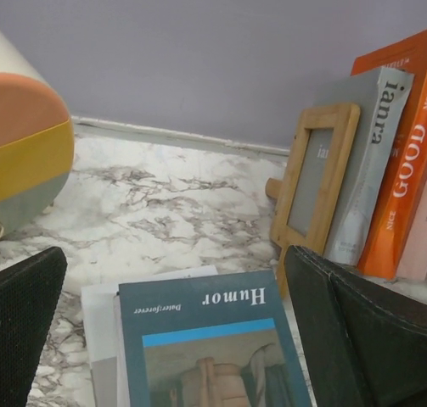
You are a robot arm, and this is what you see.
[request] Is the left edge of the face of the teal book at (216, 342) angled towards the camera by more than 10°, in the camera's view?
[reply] yes
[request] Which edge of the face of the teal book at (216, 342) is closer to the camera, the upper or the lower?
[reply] the lower edge
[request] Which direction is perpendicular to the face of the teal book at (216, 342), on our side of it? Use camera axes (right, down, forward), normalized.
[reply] x=0.30, y=-0.53, z=-0.79
